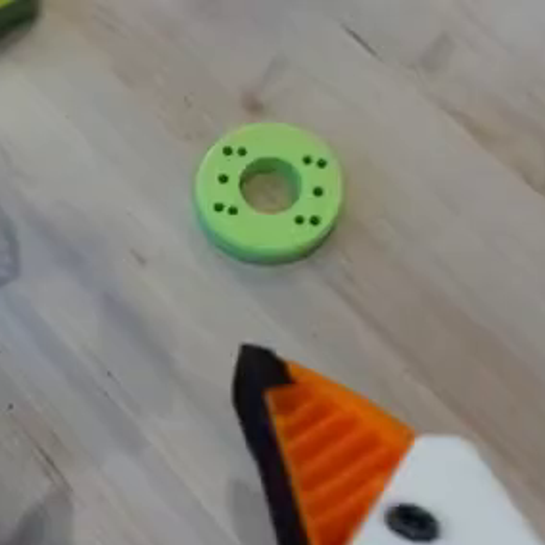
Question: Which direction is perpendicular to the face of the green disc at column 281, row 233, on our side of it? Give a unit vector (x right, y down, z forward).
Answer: (0.16, -0.33, -0.93)

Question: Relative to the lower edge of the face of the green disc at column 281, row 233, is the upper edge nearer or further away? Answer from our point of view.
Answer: further away

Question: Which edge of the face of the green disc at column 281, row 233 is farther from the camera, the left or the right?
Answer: the right edge

